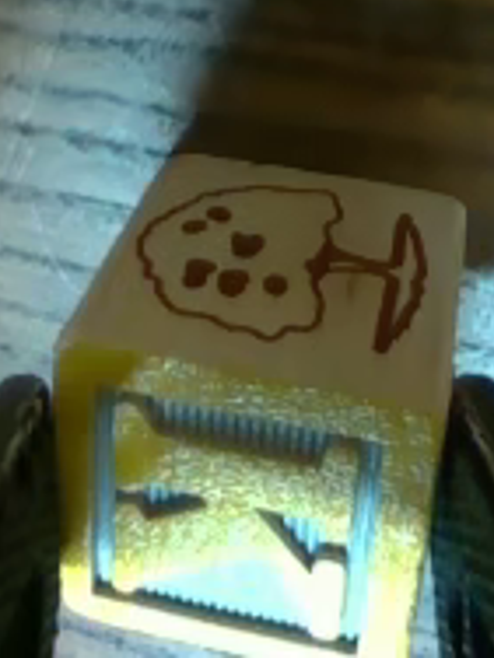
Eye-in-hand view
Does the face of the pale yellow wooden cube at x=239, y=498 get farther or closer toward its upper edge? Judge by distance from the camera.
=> Closer.
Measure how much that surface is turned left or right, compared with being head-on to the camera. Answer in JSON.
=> {"direction": "left", "degrees": 15}
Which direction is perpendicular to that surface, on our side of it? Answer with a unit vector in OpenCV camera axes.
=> [-0.19, 0.53, -0.82]
